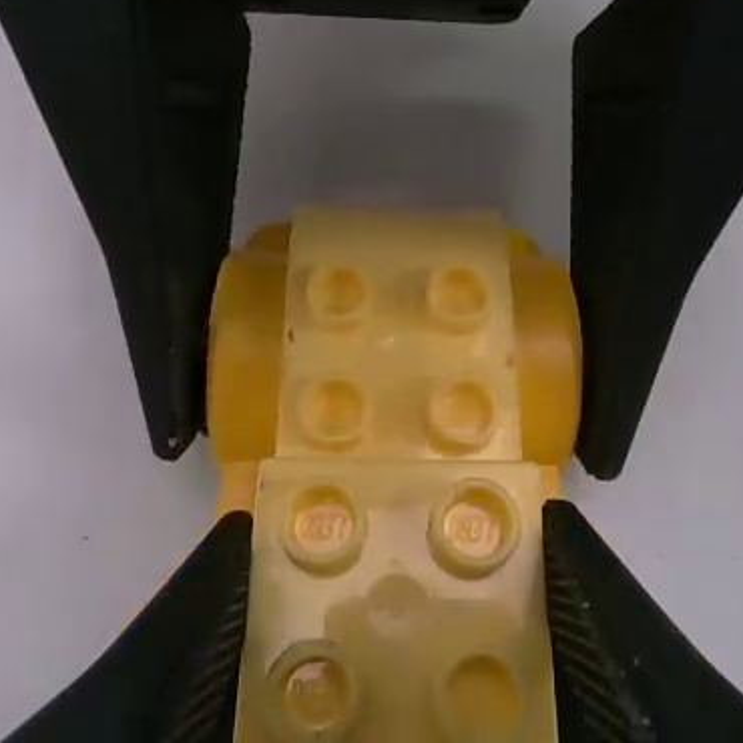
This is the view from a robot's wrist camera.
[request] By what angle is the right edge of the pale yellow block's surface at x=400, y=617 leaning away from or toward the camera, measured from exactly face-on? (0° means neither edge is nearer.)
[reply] away by 2 deg
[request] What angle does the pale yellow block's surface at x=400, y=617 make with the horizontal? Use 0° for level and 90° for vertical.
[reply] 2 deg
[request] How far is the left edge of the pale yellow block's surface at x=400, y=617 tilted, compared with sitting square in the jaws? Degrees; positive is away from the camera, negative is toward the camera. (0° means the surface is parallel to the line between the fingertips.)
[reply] -1
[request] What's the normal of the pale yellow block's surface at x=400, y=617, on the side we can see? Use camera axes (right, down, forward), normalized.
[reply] x=-0.01, y=-0.28, z=-0.96
